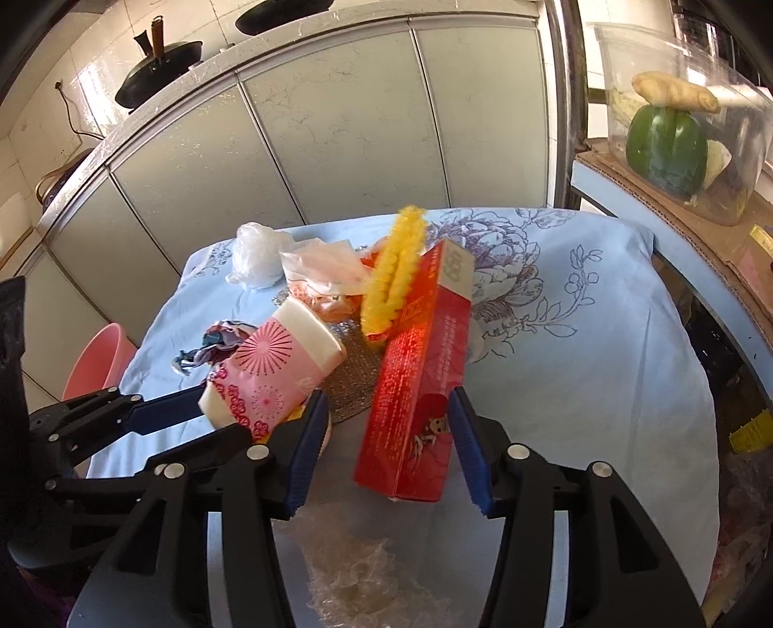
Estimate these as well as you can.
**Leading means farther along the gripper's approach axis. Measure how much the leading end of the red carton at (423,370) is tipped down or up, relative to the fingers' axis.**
50 deg up.

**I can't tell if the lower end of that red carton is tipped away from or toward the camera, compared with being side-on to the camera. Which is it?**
Toward.

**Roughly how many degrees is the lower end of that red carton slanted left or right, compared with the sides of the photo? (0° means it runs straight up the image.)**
14 deg left.

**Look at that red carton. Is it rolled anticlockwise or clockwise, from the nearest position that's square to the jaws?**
Clockwise.

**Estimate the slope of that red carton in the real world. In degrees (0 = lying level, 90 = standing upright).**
8 deg.

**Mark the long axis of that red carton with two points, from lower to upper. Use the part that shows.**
(388,496) and (451,241)

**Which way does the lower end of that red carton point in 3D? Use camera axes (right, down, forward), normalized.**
[-0.27, 0.86, -0.43]

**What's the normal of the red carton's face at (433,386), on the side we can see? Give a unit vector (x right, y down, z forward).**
[0.40, -0.35, -0.85]

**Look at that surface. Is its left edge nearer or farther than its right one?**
Nearer.

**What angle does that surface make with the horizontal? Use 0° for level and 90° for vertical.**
41 deg.

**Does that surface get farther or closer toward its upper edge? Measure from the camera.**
Farther.

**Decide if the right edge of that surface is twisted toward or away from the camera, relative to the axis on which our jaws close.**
Away.

